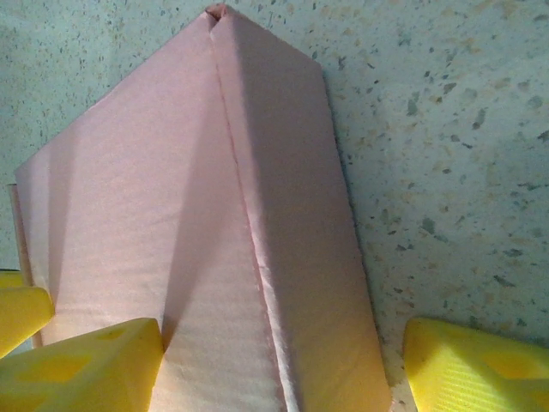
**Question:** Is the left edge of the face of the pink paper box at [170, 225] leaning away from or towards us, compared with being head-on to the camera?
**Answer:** away

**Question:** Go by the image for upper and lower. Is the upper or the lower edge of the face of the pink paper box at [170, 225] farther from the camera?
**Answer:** lower

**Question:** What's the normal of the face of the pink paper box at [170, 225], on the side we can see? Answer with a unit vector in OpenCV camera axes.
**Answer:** (-0.60, 0.09, -0.79)

